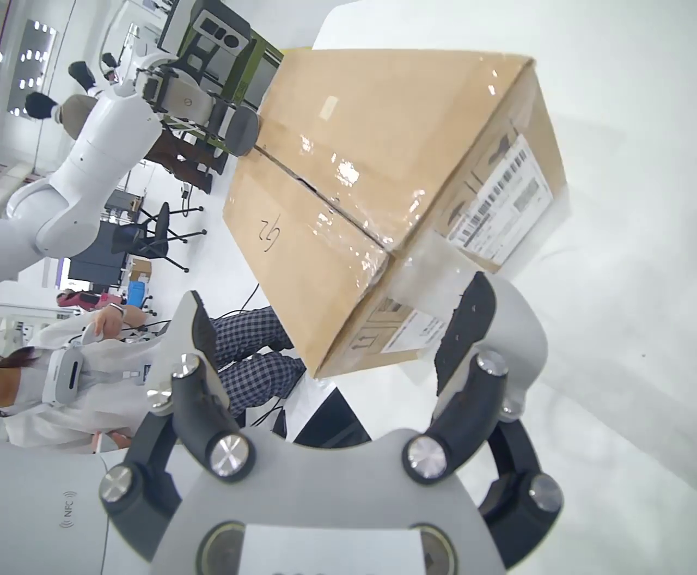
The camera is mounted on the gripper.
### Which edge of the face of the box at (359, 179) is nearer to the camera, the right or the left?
the right edge

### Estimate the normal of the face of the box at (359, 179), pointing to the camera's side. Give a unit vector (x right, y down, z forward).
[-0.68, -0.08, -0.73]

